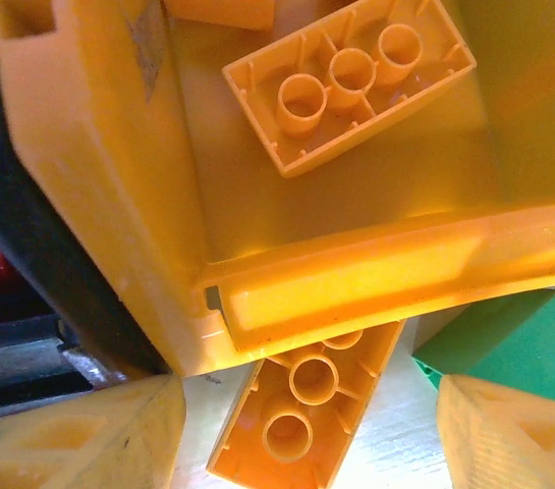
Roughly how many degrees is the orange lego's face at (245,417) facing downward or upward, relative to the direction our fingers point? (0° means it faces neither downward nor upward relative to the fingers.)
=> Up by 36°.
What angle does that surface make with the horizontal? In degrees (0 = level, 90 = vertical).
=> 6°.
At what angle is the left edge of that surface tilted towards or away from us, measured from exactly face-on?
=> 0°.
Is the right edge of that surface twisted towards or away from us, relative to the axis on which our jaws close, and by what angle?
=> Away by 9°.
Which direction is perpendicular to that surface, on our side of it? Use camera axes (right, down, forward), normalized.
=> [0.07, -0.11, -0.99]
